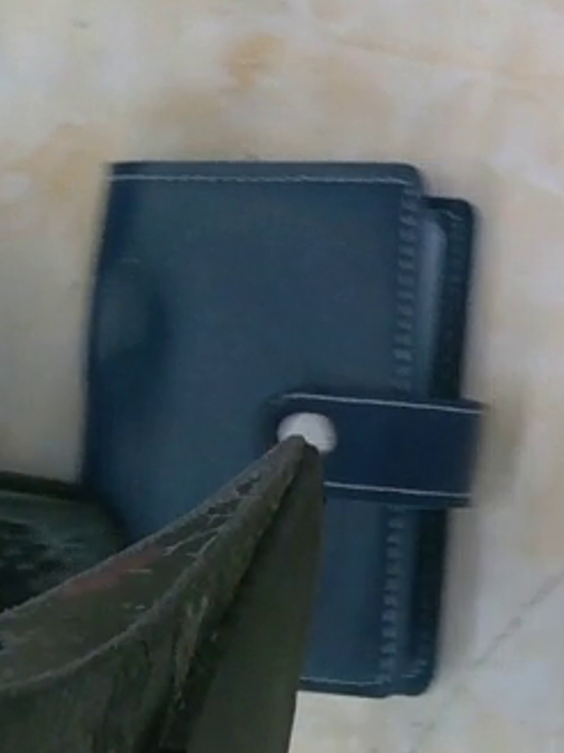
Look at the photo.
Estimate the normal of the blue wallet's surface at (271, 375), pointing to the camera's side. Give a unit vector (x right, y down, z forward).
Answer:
[-0.36, -0.02, -0.93]
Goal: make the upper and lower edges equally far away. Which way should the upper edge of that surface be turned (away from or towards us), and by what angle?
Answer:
turn it towards us by 1 deg
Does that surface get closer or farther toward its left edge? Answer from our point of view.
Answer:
farther
